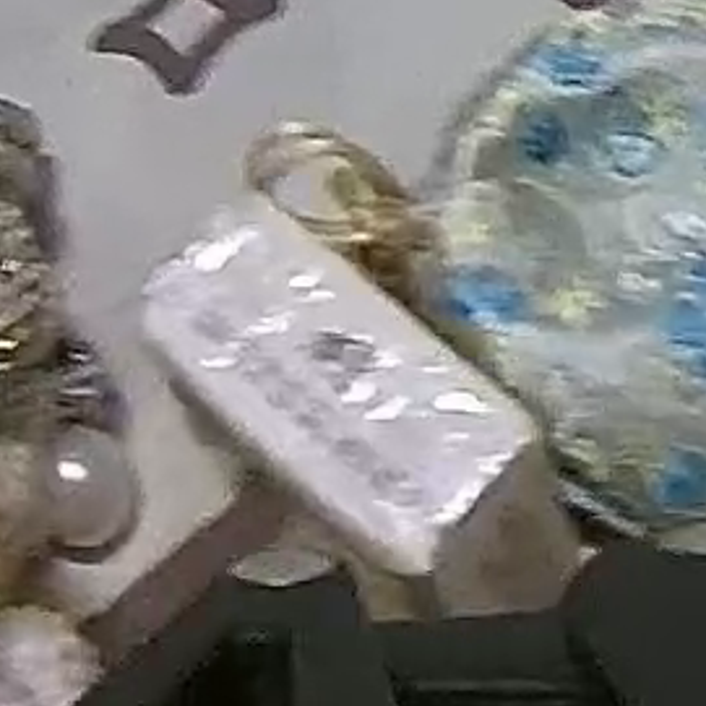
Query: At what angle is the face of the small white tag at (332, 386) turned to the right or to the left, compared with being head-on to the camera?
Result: left by 16°
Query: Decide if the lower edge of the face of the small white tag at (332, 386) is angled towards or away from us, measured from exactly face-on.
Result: towards
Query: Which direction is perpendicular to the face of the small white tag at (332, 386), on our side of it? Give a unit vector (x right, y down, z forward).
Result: x=-0.23, y=-0.48, z=-0.85
